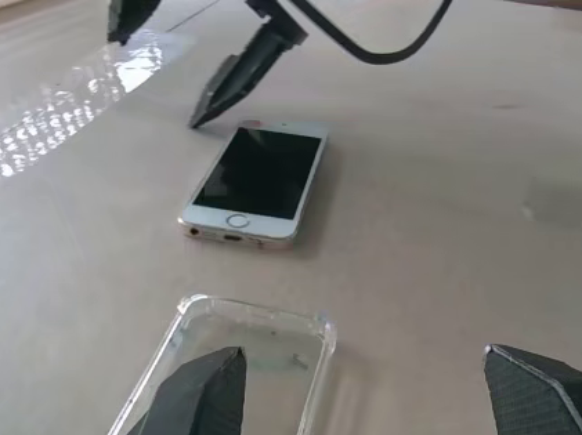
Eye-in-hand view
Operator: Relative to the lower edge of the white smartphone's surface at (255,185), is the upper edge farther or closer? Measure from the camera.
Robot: farther
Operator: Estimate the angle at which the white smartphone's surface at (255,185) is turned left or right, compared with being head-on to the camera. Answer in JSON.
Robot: {"direction": "left", "degrees": 3}
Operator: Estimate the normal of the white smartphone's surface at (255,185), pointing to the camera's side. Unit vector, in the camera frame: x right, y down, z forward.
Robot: (0.01, -0.83, -0.56)
